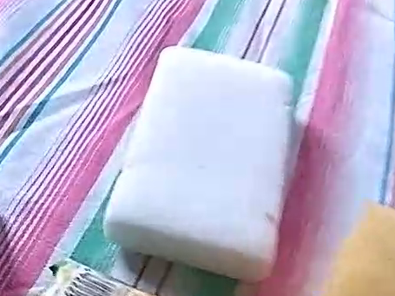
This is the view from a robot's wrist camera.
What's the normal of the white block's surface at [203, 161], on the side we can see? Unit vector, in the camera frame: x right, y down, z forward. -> [0.11, -0.65, -0.75]
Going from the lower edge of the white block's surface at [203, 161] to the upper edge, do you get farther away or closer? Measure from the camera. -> farther away
